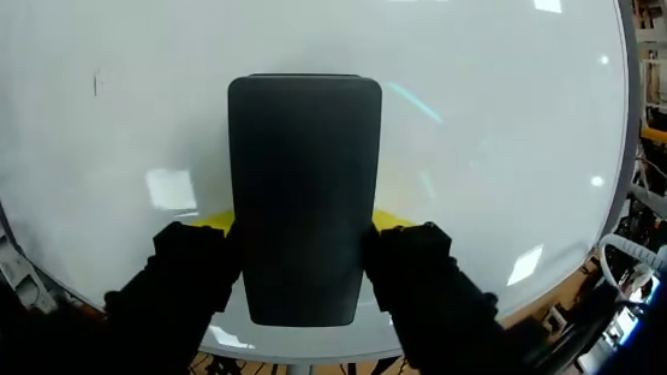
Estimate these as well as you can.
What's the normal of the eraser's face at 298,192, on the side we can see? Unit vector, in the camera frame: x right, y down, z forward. x=0.11, y=0.37, z=-0.92
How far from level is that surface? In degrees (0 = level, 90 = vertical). 5°
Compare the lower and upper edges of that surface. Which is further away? The lower edge
